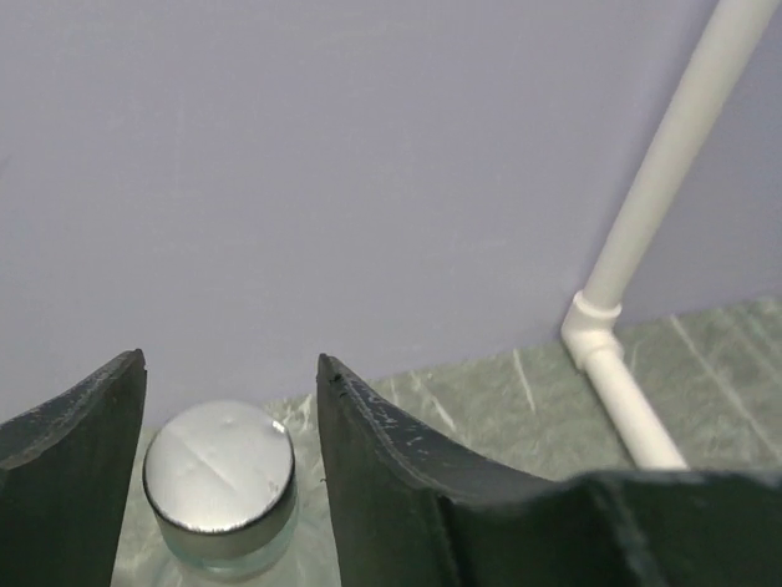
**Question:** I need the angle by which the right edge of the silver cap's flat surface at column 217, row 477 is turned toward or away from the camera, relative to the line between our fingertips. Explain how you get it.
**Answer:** Normal (right, down, forward): x=0.10, y=-0.75, z=-0.66
Line between the fingertips: x=0.97, y=0.01, z=0.25
Result: toward by 4°

